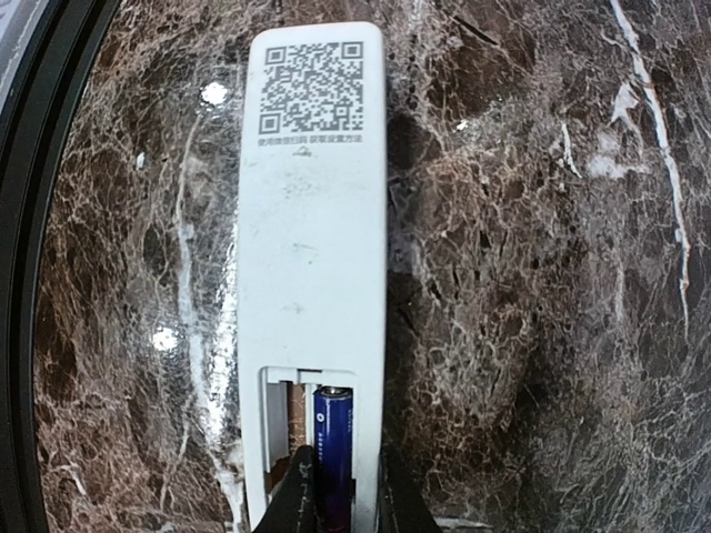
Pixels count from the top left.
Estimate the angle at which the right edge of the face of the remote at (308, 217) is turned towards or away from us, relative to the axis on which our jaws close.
5 deg towards
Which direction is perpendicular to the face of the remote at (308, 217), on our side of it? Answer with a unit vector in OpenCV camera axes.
[-0.06, 0.01, -1.00]
